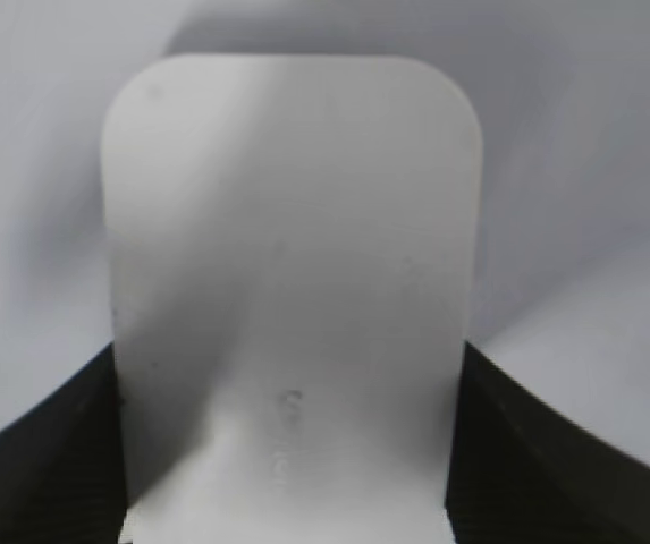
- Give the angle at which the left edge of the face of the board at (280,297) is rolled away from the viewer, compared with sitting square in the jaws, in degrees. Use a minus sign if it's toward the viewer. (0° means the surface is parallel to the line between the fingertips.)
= 1
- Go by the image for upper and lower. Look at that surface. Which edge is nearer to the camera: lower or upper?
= Upper
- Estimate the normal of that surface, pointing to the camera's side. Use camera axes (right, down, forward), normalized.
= (0.08, 0.28, -0.96)
